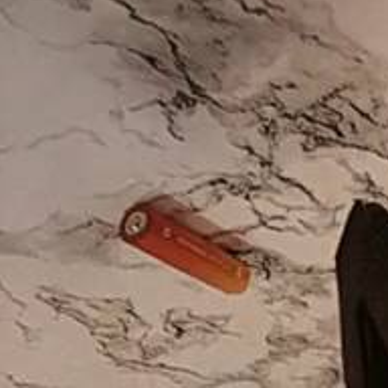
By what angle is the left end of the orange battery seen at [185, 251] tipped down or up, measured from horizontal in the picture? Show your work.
Ends: left [123, 216]; right [248, 284]
Result: 29° up
